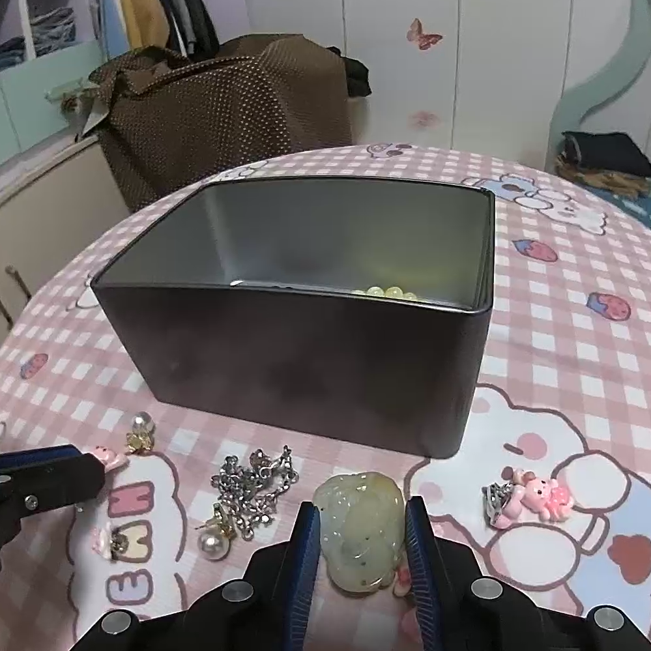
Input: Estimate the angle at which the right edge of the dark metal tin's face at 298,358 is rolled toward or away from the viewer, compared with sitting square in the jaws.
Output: toward by 15 degrees
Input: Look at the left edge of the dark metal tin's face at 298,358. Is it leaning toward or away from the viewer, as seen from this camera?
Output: away
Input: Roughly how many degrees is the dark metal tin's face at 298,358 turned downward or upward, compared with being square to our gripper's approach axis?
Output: down by 39 degrees
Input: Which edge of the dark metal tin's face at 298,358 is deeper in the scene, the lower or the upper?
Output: lower
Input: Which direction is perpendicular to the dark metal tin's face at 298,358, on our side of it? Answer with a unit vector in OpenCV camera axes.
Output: [-0.31, 0.63, -0.71]
